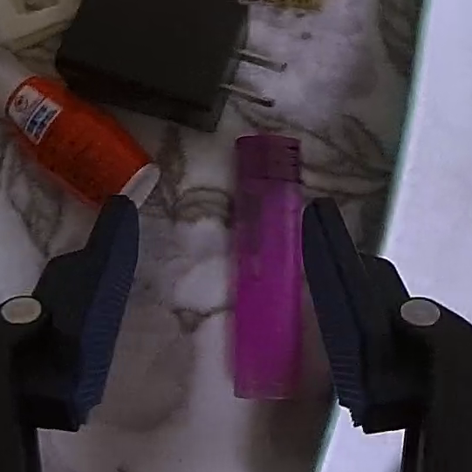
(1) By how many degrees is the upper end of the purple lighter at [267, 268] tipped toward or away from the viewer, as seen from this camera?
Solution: Away from the viewer by 1°
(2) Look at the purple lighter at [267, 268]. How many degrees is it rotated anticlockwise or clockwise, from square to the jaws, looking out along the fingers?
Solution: Clockwise by 2°
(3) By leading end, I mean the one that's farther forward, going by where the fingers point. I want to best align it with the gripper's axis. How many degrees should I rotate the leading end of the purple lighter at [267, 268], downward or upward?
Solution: Turn it downward by 53°
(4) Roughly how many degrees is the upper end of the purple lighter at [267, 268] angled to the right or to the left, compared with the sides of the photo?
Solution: To the right by 1°
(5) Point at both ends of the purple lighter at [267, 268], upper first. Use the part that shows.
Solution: [267, 133] and [264, 400]
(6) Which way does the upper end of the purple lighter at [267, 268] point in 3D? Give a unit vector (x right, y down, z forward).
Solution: [0.01, -1.00, 0.08]
